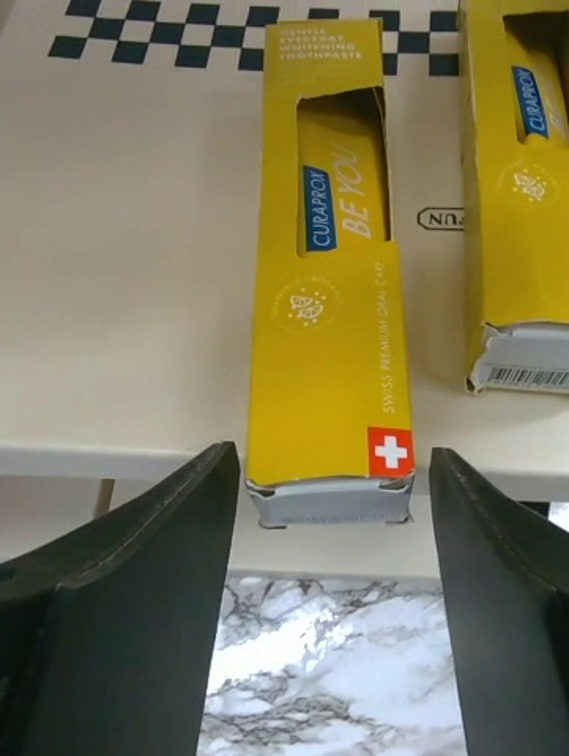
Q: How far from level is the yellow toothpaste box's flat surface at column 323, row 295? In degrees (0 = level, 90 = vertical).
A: 1°
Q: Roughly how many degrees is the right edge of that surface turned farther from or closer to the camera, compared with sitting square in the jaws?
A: 0°
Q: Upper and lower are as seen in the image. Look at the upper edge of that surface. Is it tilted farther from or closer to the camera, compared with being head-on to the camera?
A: farther from the camera
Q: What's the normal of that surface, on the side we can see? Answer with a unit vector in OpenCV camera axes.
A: x=-0.11, y=-0.45, z=-0.88
